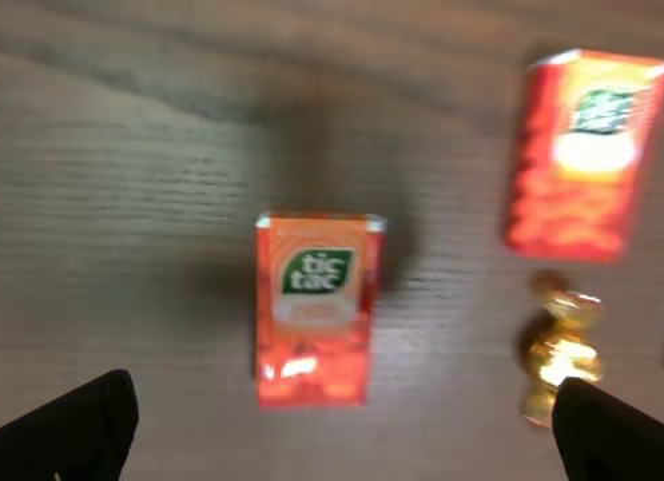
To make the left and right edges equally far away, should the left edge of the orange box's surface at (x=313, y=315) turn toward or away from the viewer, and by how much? Turn it away from the viewer by 2 degrees.
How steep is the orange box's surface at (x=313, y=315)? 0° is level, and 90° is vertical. 6 degrees.
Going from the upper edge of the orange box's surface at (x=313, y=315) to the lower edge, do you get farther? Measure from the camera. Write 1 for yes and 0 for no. 1
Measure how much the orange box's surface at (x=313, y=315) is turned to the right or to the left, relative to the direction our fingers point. Right by 6 degrees.
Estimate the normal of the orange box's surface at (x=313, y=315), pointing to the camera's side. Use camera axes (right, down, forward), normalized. [0.07, 0.29, -0.96]
